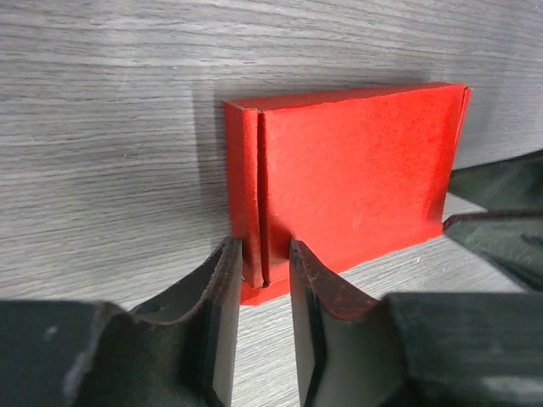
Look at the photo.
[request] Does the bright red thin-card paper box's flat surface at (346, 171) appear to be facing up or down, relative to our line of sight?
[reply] Down.
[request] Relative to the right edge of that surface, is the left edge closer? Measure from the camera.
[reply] Yes.
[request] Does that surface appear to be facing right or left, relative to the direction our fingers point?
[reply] Right.
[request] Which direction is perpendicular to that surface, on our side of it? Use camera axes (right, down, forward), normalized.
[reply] (0.50, 0.36, -0.79)
